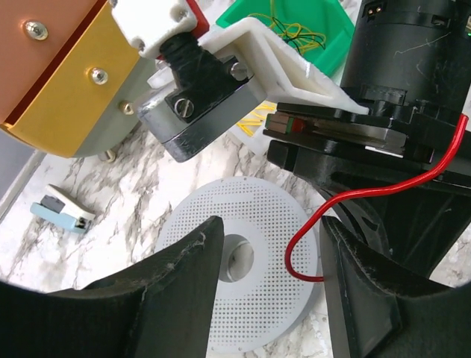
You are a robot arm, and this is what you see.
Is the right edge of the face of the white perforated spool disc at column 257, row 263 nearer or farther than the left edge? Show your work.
Normal (right, down, forward): (-0.34, -0.35, -0.87)
Result: nearer

